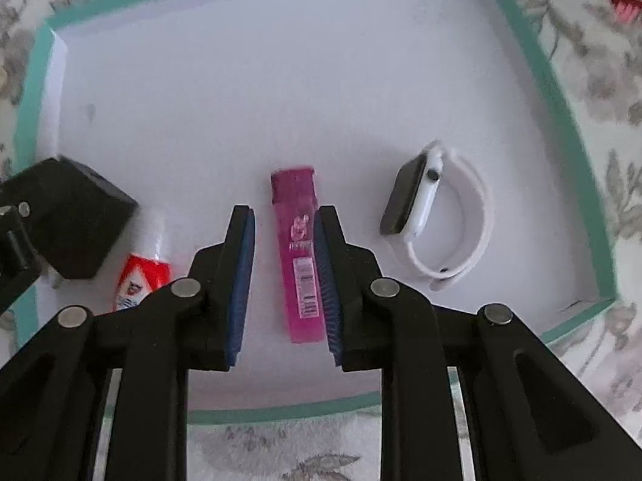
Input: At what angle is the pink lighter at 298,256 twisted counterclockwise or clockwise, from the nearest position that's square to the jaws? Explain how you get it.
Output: Ends: upper 289,168; lower 306,342
Axis, lower to upper (right, down, forward): x=-0.11, y=-0.99, z=0.07
Fingers: x=-0.11, y=-0.55, z=0.83
Result: 6 deg counterclockwise.
